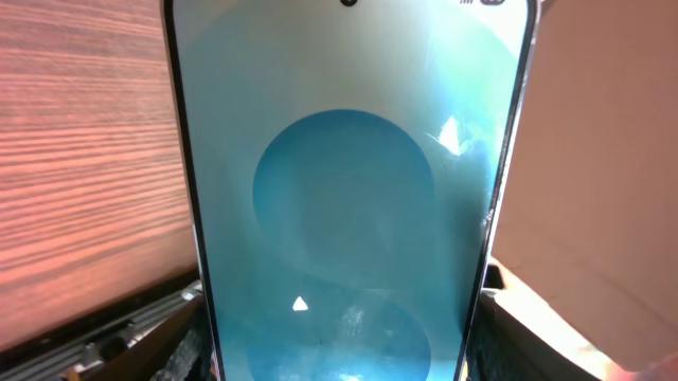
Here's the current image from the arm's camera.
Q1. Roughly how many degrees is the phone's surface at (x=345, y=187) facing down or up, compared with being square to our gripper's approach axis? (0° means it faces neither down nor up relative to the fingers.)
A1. 8° up

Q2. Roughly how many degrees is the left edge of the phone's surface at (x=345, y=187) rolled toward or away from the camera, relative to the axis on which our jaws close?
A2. 3° toward

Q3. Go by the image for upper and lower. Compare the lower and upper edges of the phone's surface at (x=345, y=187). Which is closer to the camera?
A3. Upper

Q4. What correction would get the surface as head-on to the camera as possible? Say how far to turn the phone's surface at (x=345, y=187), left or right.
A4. Turn it 4° left

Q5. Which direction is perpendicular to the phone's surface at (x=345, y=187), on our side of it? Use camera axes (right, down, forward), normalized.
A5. [0.06, 0.31, -0.95]

